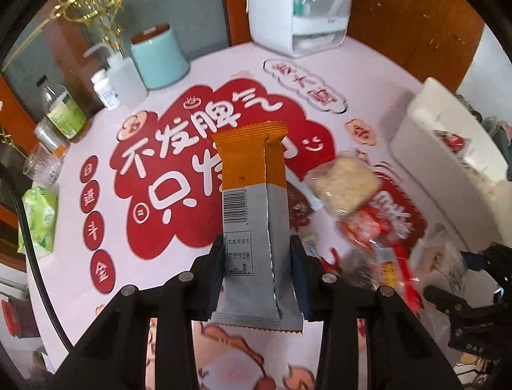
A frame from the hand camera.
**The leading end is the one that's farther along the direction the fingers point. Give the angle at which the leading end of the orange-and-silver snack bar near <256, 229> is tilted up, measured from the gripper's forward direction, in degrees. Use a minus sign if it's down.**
56

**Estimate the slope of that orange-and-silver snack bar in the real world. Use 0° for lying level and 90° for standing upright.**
7 deg.

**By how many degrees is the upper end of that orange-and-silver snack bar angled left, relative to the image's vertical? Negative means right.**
2

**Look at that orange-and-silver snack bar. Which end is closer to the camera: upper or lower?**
The lower end.

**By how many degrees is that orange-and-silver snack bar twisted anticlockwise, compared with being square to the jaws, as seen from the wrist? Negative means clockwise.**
2

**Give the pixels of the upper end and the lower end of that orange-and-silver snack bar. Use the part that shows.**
<253, 122> and <259, 335>

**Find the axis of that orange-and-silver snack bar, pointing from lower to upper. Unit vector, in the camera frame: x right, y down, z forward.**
x=-0.03, y=-0.95, z=0.30

